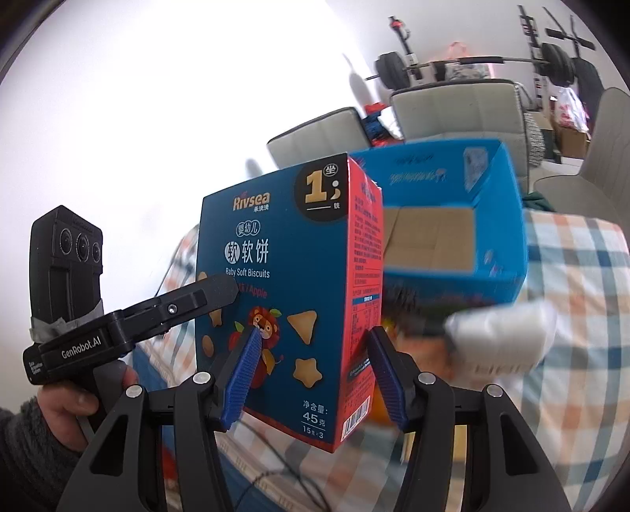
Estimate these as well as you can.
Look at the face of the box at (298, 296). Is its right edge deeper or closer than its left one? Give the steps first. Normal (right, down, forward): (-0.53, -0.08, -0.84)
Result: Closer
